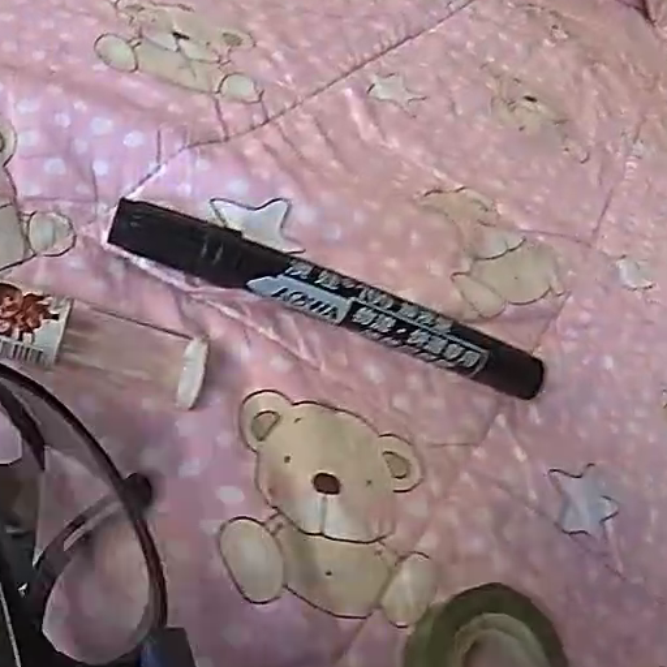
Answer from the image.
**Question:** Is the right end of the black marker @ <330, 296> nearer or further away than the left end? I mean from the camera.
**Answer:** Further away

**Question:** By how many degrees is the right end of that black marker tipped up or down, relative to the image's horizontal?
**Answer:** 21 degrees down

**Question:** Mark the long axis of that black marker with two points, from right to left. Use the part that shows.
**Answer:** <541, 386> and <112, 218>

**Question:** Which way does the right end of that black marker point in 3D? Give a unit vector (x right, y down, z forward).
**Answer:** (0.89, 0.33, 0.31)

